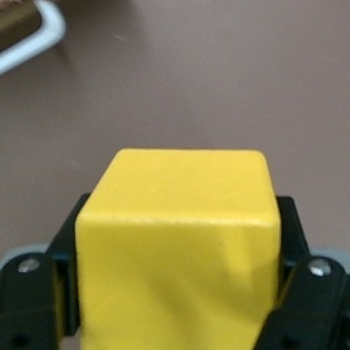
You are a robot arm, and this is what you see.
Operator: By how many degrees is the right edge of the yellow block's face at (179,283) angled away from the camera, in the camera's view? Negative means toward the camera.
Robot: -4
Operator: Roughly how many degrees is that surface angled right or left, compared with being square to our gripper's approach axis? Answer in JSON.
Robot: {"direction": "right", "degrees": 1}
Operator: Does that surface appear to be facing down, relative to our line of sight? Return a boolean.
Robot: true
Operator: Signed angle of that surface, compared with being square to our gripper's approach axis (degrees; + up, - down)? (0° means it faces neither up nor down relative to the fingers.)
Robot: -2
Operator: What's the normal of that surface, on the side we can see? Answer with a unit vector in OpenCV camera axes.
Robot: x=-0.07, y=0.40, z=-0.92
